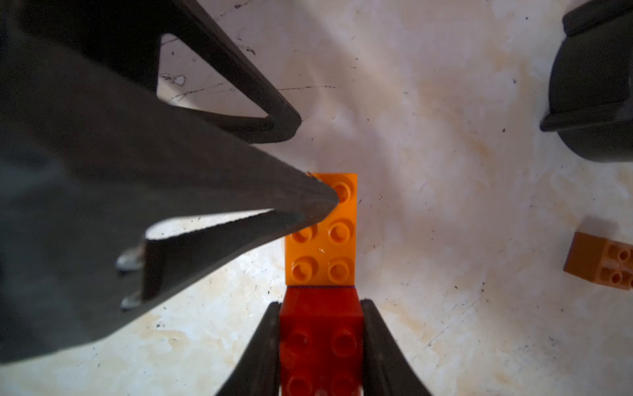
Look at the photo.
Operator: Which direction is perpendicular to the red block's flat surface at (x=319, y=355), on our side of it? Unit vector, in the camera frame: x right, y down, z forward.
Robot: [0.02, -0.05, -1.00]
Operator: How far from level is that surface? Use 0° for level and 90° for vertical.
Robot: 11 deg
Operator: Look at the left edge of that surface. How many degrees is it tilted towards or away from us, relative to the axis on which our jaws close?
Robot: 2 deg towards
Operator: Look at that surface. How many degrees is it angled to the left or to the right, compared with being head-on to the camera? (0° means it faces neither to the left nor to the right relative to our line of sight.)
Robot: 2 deg right
